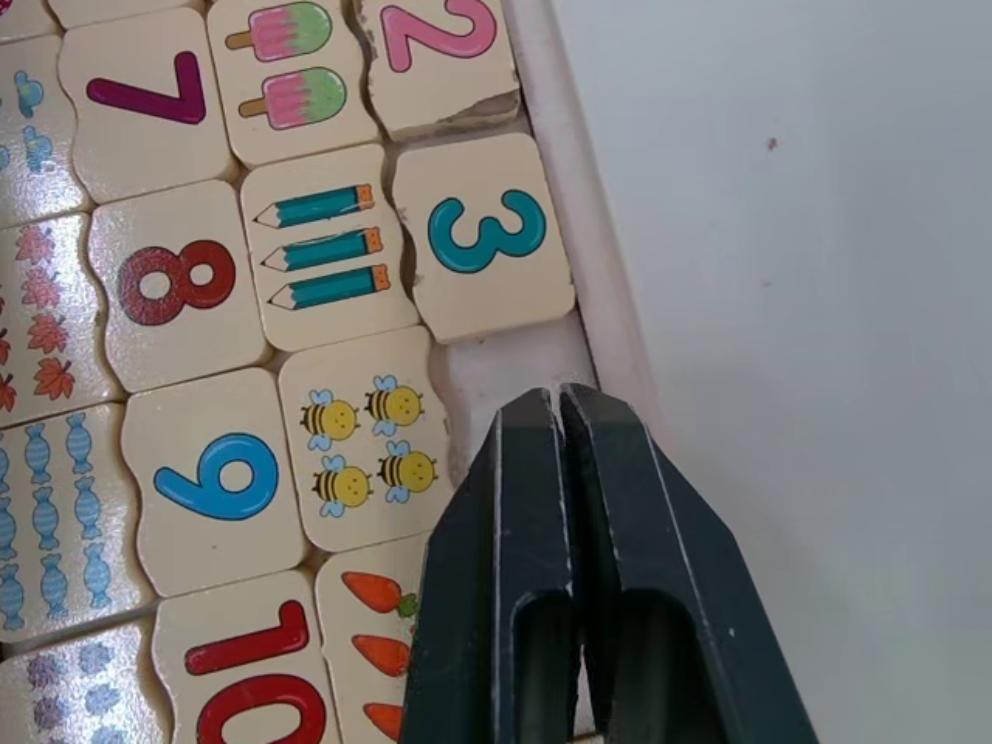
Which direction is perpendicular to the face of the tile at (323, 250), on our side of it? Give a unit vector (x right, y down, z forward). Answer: [0.00, -0.11, -0.99]
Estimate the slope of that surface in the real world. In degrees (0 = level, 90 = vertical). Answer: 1 degree.
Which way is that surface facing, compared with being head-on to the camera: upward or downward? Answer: Up.
